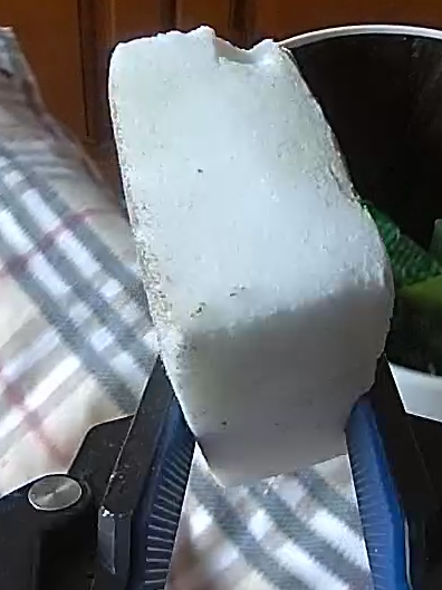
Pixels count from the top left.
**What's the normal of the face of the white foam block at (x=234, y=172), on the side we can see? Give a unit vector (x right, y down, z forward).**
(-0.10, -0.41, -0.91)

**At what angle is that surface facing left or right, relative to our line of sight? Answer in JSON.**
{"direction": "left", "degrees": 5}

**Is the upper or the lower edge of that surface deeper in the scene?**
upper

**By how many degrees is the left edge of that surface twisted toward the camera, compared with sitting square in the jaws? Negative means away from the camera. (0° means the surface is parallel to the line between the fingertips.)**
-3

